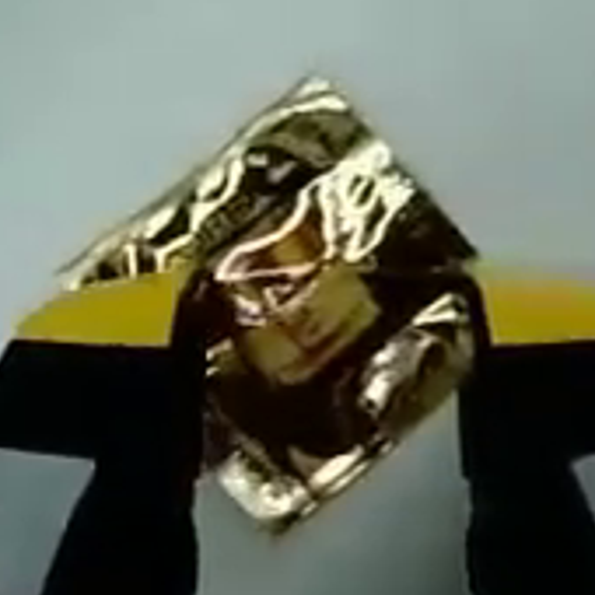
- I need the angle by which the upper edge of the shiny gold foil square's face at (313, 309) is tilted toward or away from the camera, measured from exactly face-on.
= toward the camera by 2°
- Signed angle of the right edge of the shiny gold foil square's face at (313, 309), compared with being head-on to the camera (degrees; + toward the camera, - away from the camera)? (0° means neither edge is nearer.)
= 1
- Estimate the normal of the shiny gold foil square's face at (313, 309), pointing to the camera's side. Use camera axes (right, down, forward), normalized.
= x=-0.05, y=0.03, z=-1.00
